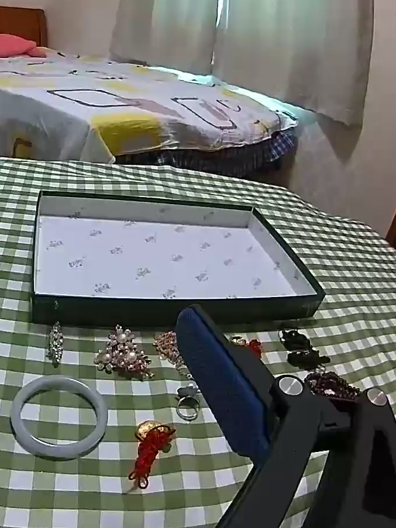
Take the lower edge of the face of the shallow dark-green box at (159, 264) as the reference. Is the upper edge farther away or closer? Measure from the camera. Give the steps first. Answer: Normal (right, down, forward): x=0.29, y=-0.80, z=-0.53
Result: farther away
